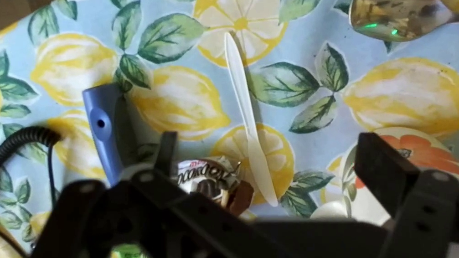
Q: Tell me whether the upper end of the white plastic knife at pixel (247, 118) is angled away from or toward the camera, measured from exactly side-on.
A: toward the camera
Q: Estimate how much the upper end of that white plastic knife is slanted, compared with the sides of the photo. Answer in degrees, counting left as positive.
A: 13
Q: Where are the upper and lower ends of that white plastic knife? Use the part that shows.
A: (228, 32) and (268, 207)
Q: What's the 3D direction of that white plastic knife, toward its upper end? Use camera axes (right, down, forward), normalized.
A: x=-0.22, y=-0.93, z=-0.30
